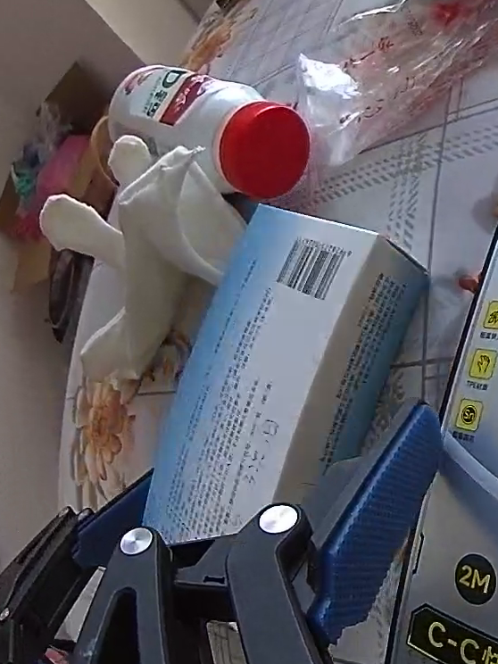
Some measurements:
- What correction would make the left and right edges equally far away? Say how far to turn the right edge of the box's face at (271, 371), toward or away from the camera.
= turn it 50° away from the camera
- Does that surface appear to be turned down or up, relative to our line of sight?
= up
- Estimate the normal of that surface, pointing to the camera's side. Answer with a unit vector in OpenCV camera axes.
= x=-0.75, y=-0.35, z=-0.56
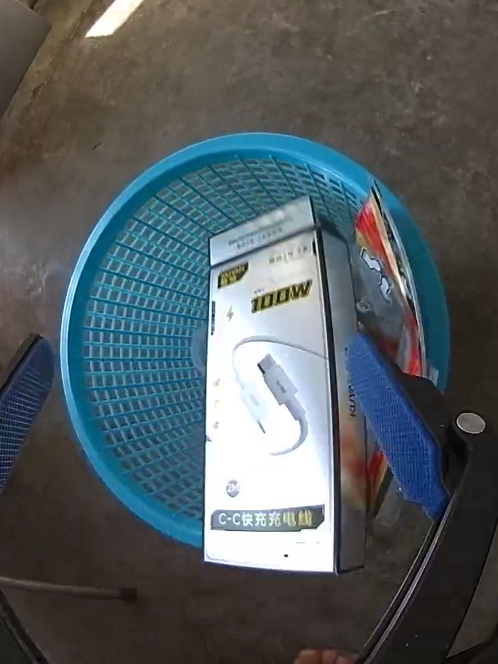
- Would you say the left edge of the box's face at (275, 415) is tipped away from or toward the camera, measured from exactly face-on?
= away
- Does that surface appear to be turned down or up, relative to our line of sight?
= up
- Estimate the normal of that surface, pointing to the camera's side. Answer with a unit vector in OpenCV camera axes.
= x=-0.55, y=-0.29, z=-0.78
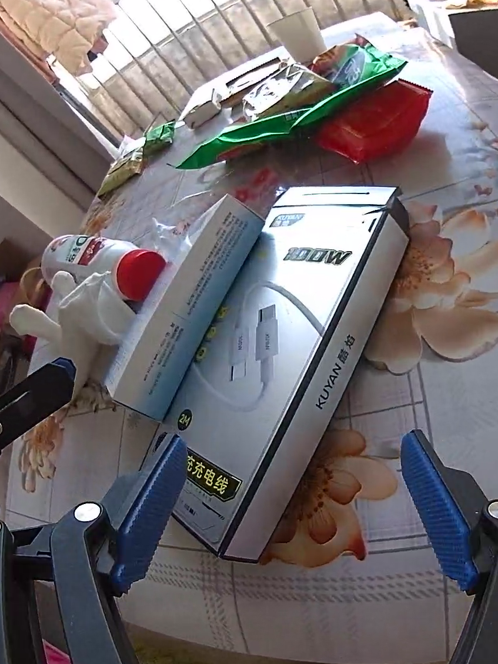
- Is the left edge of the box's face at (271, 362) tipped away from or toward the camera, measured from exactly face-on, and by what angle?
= 34° away
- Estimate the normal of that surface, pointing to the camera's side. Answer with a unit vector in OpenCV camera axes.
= x=-0.55, y=-0.47, z=-0.69
